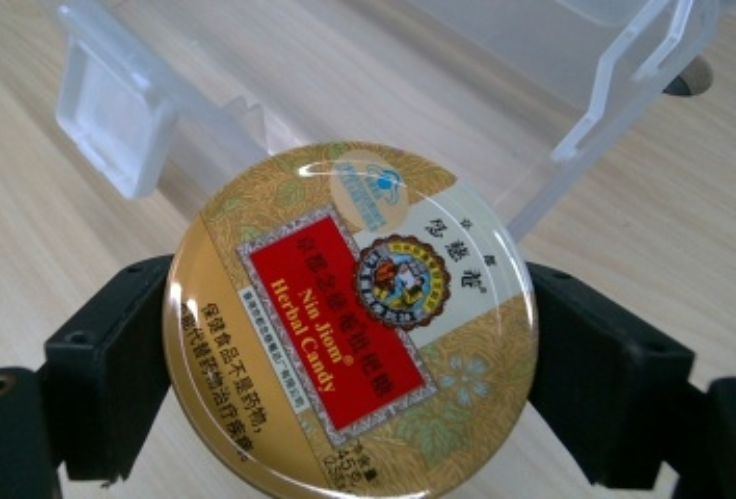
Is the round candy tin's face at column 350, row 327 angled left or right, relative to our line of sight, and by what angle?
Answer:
5 deg right
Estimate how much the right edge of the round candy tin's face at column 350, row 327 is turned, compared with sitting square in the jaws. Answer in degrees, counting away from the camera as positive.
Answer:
-2
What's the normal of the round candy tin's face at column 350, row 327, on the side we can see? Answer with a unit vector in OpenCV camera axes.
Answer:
[0.13, -0.28, -0.95]
